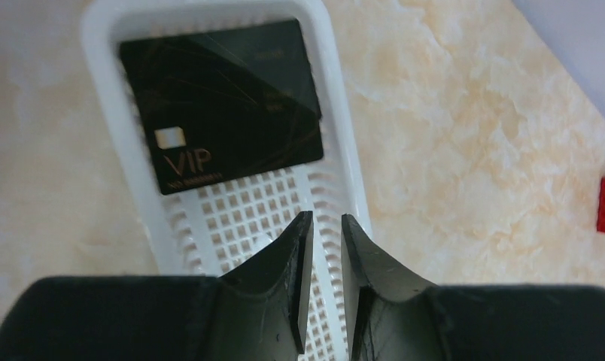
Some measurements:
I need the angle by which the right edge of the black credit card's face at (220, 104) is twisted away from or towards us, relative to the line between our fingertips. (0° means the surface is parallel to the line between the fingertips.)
24° away from us.
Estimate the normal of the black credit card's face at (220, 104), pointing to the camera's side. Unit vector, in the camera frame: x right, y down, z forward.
x=0.35, y=0.15, z=-0.92
